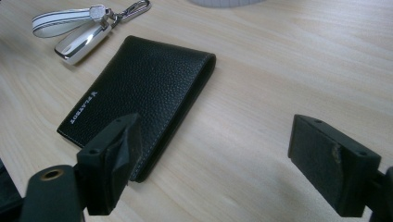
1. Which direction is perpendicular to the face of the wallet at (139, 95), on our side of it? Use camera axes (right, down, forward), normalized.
(-0.25, -0.47, -0.85)
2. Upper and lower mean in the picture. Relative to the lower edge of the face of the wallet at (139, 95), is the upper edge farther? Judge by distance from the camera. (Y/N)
Y
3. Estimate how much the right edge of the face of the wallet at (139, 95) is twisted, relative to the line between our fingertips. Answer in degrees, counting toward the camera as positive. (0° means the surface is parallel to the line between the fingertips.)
15
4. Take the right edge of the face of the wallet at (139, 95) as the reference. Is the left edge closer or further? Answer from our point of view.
further
